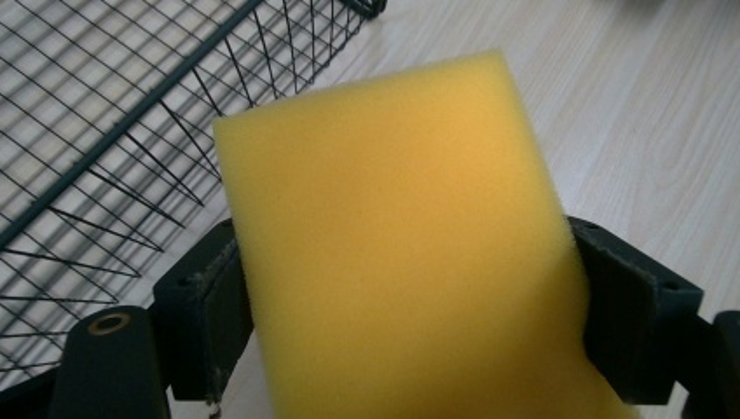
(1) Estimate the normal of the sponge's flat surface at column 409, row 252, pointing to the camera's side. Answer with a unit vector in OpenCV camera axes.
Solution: (0.03, -0.17, -0.99)
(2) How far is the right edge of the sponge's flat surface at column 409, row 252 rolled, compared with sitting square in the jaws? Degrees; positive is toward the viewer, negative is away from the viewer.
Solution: -2
